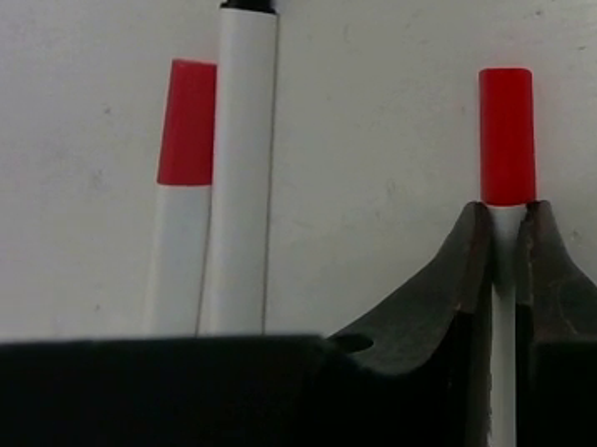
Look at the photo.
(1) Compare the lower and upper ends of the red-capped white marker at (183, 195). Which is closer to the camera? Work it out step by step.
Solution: Ends: upper (192, 61); lower (174, 335)
Axis, lower to upper (right, down, forward): (0.06, -0.95, -0.31)
Result: The upper end.
